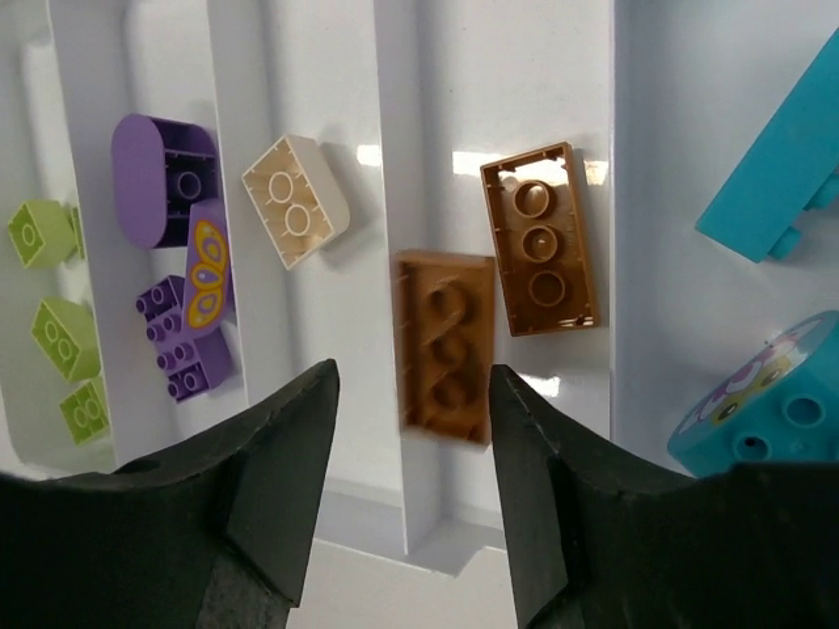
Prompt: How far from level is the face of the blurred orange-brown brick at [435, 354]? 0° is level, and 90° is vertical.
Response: 3°

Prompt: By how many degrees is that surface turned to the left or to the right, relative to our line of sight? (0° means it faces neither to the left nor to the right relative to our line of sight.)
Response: To the left by 29°

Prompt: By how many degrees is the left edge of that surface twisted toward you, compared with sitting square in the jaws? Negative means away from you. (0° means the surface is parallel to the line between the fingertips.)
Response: -28

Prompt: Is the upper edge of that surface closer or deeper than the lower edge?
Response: Closer

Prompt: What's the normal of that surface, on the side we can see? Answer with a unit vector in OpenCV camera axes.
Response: [-0.50, 0.13, -0.86]

